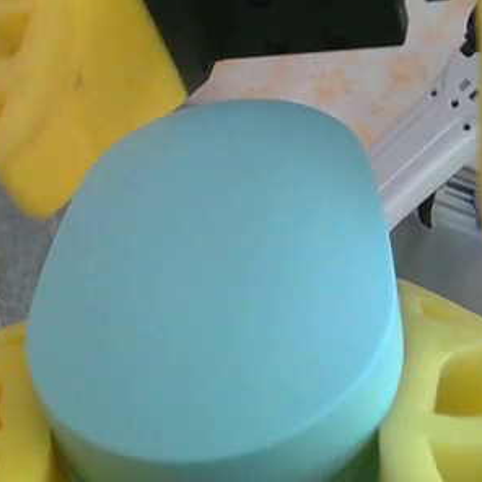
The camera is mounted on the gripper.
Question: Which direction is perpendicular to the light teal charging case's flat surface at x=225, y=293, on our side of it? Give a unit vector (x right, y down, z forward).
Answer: [-0.04, -0.75, -0.66]

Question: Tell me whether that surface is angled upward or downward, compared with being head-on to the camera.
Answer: Up

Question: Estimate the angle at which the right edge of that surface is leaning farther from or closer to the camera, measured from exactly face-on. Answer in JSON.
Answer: {"direction": "closer", "degrees": 4}

